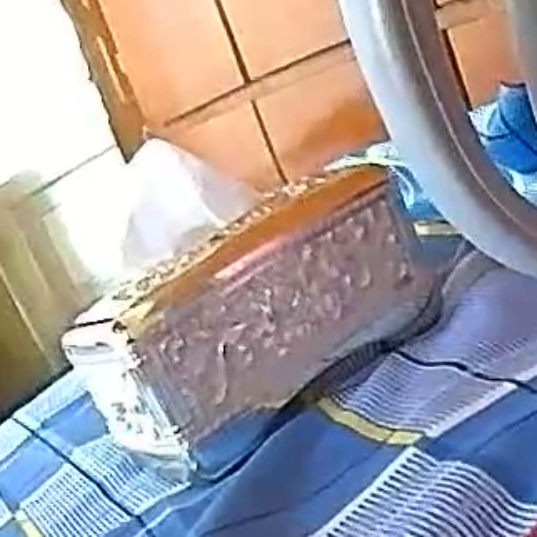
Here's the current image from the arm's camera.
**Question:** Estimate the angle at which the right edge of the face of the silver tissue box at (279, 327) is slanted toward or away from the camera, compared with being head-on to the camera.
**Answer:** 25 degrees away

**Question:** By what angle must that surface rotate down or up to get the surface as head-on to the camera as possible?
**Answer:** 0 degrees

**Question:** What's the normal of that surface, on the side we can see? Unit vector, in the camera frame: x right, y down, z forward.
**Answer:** x=0.41, y=-0.05, z=-0.91

